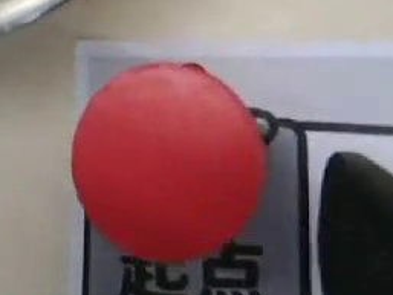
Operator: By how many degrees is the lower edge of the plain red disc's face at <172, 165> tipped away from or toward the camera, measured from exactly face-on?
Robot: Toward the camera by 1°
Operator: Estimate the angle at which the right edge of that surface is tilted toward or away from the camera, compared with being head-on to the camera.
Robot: Toward the camera by 8°
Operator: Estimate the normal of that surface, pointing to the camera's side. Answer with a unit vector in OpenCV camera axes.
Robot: [-0.11, -0.04, -0.99]
